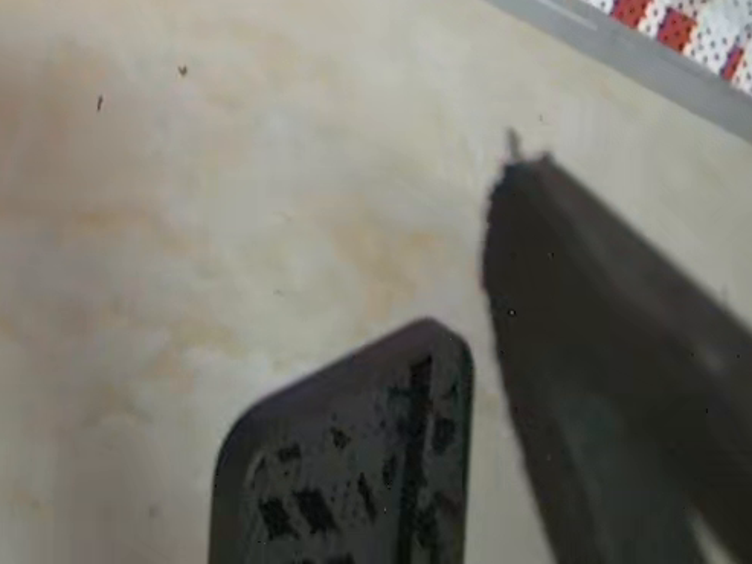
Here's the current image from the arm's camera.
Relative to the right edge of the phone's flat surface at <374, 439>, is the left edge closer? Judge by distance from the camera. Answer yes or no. Yes.
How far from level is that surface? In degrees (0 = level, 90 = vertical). 24 degrees.
